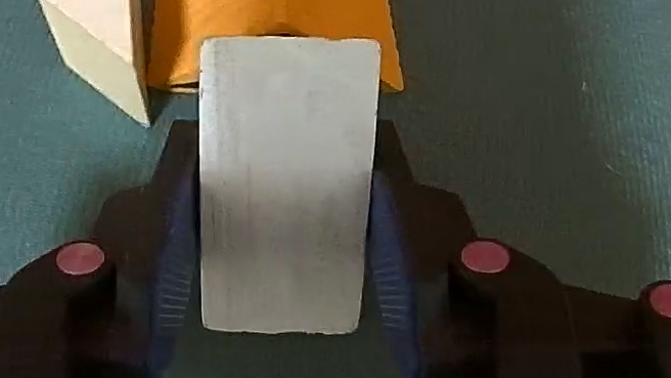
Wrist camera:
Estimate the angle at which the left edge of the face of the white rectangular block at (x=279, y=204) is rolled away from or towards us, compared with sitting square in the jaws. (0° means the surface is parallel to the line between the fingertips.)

away by 2 degrees

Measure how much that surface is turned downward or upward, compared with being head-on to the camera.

down by 25 degrees

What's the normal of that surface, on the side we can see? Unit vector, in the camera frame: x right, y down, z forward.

[0.05, 0.39, -0.92]

